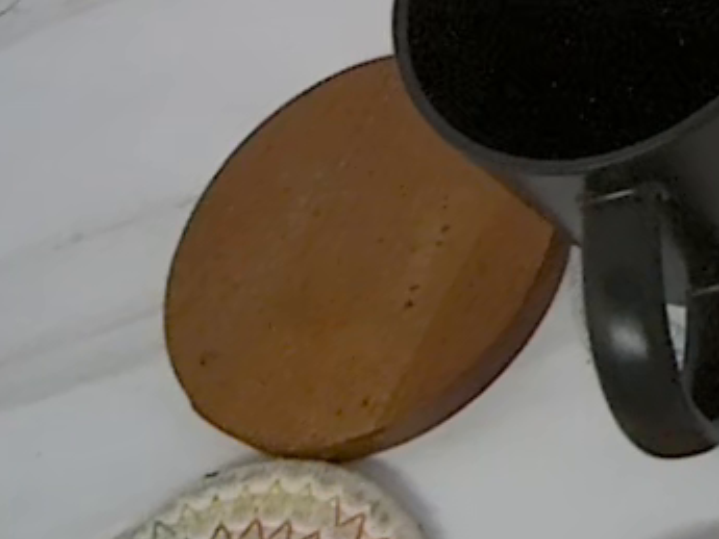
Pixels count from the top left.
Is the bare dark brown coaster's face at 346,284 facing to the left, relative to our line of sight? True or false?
True
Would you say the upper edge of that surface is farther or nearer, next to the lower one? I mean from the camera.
Farther
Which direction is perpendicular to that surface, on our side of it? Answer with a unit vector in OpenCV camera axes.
(-0.52, -0.44, -0.73)
